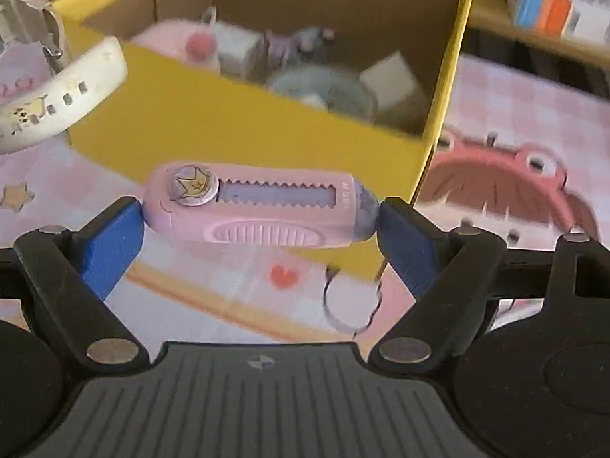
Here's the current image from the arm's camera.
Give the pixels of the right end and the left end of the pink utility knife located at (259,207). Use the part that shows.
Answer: (376,214) and (142,196)
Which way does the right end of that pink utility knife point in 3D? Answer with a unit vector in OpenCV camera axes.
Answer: x=0.99, y=0.06, z=0.10
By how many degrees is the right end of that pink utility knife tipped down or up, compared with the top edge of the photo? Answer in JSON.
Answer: {"direction": "down", "degrees": 4}
